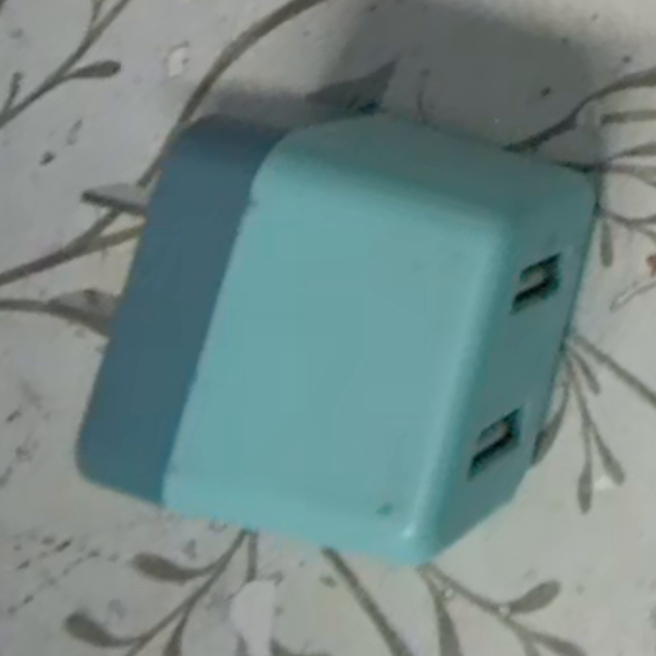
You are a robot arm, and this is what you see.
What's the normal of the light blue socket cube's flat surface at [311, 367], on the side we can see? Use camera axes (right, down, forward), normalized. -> [-0.52, 0.19, -0.83]
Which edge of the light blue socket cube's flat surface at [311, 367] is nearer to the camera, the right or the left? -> the right edge
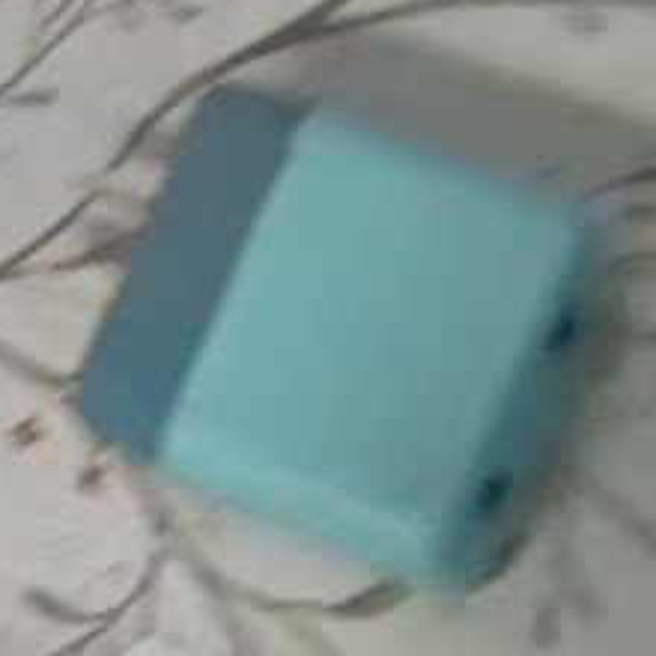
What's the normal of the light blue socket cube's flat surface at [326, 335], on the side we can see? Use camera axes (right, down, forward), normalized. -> [-0.23, -0.24, -0.94]
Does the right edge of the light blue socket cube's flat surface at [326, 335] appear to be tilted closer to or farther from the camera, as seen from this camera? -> closer to the camera
